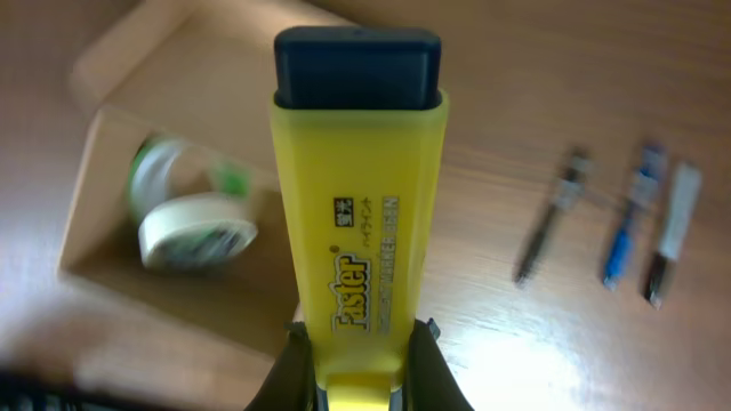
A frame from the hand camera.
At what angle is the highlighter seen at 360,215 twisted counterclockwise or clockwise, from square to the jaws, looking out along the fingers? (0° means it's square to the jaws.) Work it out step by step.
Ends: lower 365,410; upper 356,26
Axis, upper to lower (right, down, forward): (0.01, 0.84, 0.54)
Fingers: (0.00, -0.42, 0.91)
Result: Counterclockwise by 1°.
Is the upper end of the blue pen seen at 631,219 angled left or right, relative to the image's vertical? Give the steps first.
Ends: upper 659,146; lower 605,287
Result: Right.
